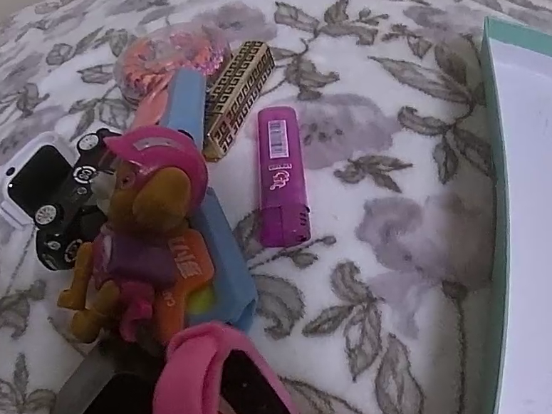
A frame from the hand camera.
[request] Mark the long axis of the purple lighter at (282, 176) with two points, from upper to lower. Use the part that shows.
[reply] (277, 106) and (285, 247)
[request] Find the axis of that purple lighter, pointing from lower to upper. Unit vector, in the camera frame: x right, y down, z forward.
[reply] x=-0.02, y=-0.80, z=0.59
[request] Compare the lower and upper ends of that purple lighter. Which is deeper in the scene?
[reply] Upper.
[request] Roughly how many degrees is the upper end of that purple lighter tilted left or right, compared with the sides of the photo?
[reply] 3° left.
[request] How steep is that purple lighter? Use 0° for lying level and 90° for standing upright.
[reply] 2°.
